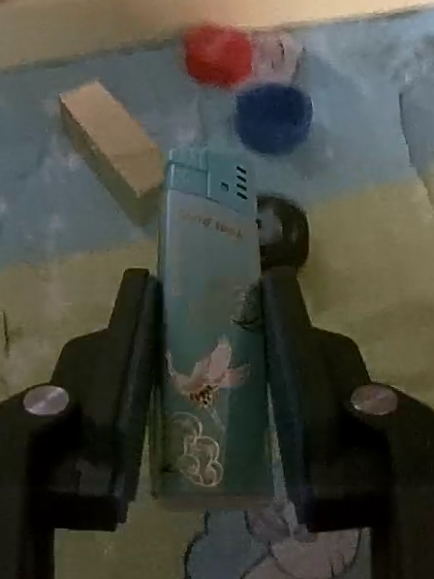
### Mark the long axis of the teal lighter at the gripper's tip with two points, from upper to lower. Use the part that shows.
(211, 149) and (212, 507)

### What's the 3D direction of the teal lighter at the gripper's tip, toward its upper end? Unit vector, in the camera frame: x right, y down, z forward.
(-0.01, -0.93, 0.37)

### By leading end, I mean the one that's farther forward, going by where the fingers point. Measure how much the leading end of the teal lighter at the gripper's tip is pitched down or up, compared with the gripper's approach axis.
38° up

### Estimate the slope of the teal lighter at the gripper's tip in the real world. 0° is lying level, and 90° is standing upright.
10°

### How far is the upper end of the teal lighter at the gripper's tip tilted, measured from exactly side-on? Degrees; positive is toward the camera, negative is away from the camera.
-19

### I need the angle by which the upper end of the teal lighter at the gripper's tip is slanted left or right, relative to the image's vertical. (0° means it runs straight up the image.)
0°

